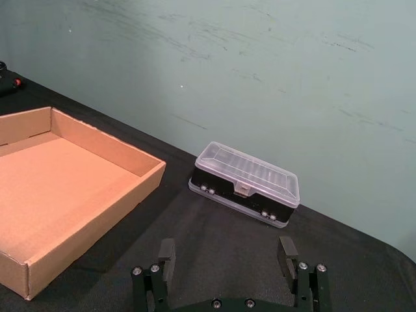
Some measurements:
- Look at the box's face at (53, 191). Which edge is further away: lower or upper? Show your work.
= Normal (right, down, forward): x=0.32, y=-0.84, z=-0.44
Result: the upper edge
